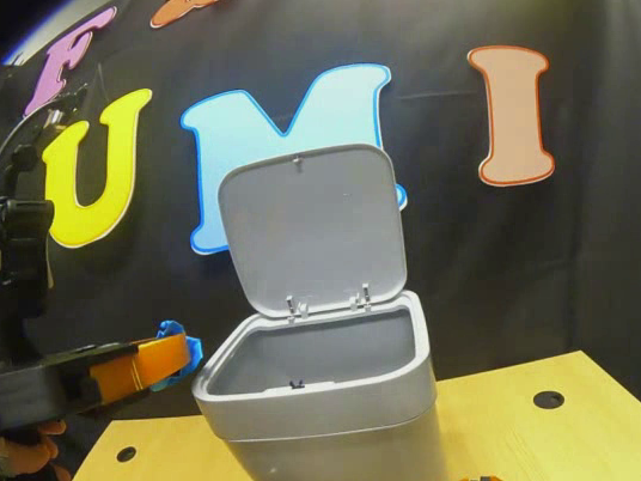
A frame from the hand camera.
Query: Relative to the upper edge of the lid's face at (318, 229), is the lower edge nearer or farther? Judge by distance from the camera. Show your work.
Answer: Normal (right, down, forward): (-0.17, 0.26, -0.95)
Result: farther
